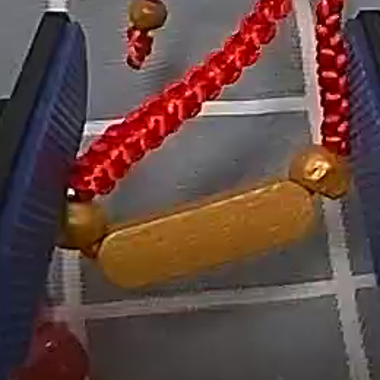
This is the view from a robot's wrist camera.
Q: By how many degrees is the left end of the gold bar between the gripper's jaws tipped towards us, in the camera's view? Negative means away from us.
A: 4
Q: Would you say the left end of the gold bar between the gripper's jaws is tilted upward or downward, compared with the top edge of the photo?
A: Downward.
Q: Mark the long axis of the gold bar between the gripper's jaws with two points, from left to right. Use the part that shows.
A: column 98, row 266 and column 315, row 199
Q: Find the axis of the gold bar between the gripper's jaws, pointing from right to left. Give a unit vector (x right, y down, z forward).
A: [-0.95, 0.30, -0.07]
